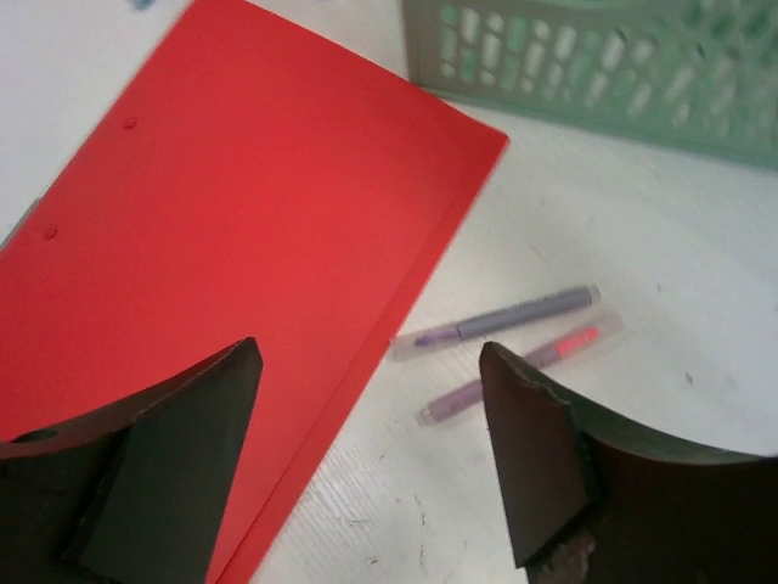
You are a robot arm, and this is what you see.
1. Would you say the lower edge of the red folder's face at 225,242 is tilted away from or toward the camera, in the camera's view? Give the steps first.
Normal (right, down, forward): (-0.06, -0.20, -0.98)
Result: toward
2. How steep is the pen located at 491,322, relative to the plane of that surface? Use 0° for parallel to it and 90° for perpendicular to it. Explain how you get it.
Ends: right 599,292; left 392,350
Axis, left to right (right, down, forward): (0.96, -0.27, -0.05)
Other normal: (-0.06, -0.20, -0.98)
Result: 3°
